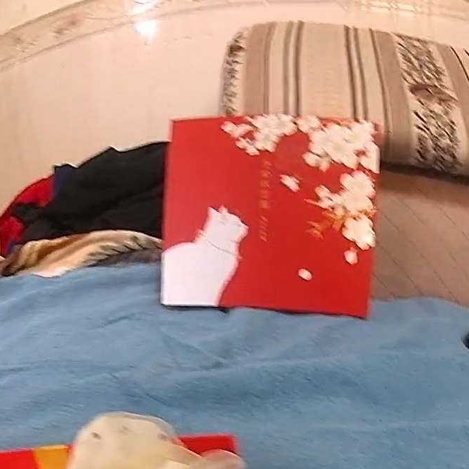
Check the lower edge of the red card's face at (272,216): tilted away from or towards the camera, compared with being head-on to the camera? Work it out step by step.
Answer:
Normal (right, down, forward): (-0.18, -0.11, -0.98)
Result: towards
